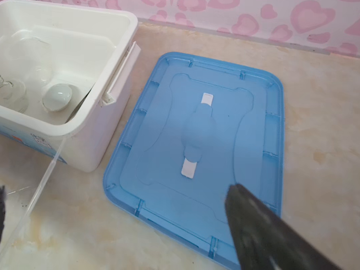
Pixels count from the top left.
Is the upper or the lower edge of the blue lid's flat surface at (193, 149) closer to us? the lower edge
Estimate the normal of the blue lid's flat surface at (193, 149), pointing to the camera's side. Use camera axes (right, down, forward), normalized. [0.07, -0.49, -0.87]
